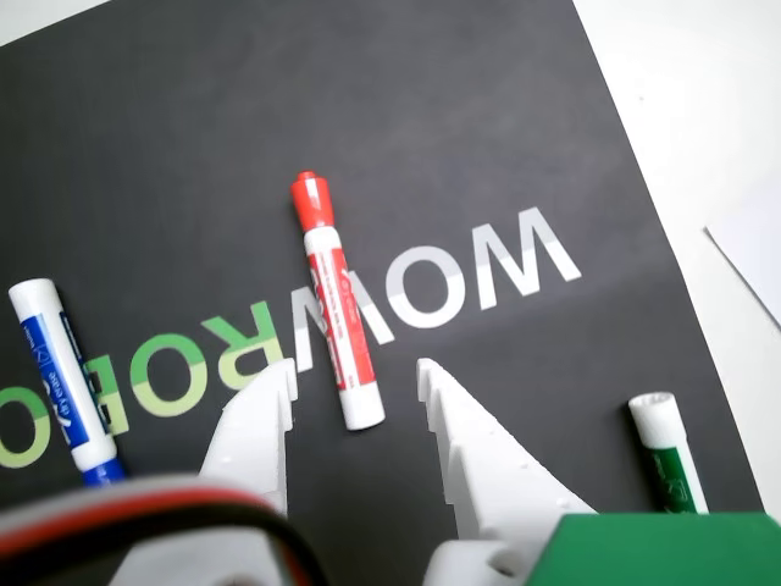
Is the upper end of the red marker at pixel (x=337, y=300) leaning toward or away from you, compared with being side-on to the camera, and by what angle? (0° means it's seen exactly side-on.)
6° away

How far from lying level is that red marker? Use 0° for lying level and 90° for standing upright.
2°

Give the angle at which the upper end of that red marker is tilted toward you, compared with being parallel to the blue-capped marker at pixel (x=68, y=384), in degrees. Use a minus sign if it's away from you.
0

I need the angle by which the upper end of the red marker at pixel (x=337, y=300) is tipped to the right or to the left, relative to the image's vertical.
14° left

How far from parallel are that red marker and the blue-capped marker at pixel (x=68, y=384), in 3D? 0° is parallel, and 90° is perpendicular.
10°

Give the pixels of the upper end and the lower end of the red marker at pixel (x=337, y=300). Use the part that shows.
(x=305, y=171) and (x=368, y=428)

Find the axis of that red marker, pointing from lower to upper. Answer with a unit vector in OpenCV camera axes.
(-0.25, -0.97, 0.07)

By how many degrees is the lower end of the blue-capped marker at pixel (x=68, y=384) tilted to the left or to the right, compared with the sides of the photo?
20° right

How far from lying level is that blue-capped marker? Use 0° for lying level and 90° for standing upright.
3°

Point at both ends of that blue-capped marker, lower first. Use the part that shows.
(x=107, y=487) and (x=31, y=279)

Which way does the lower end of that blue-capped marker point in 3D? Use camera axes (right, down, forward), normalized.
(0.41, 0.91, -0.04)

